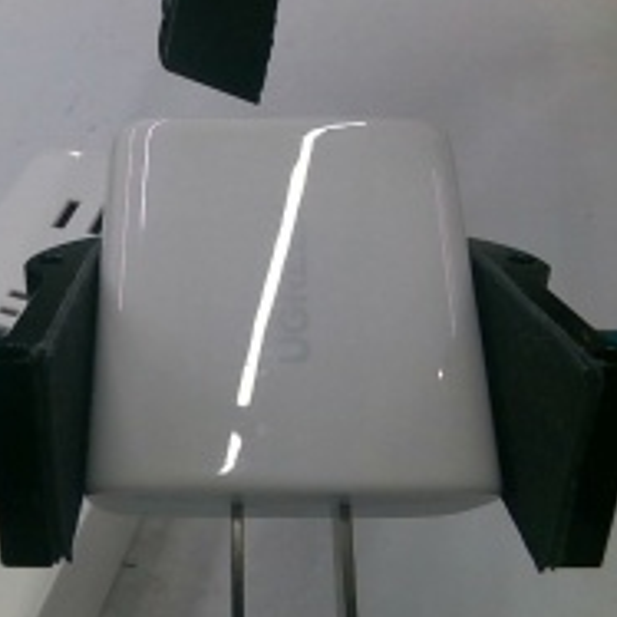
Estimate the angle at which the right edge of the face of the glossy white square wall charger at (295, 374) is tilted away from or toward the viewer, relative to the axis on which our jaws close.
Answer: Toward by 6 deg
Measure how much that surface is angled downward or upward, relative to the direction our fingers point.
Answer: Up by 34 deg
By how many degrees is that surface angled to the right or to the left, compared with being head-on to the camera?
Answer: 0 deg
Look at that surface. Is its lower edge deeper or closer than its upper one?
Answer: Closer
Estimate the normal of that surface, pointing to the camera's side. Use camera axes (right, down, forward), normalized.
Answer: x=0.01, y=-0.25, z=-0.97
